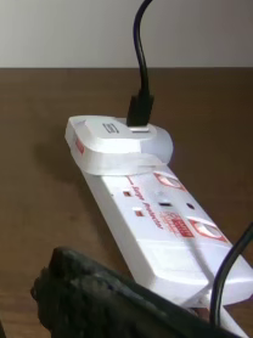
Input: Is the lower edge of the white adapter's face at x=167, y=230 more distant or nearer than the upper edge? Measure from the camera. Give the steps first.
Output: Normal (right, down, forward): [0.24, -0.80, -0.56]
Result: Nearer.
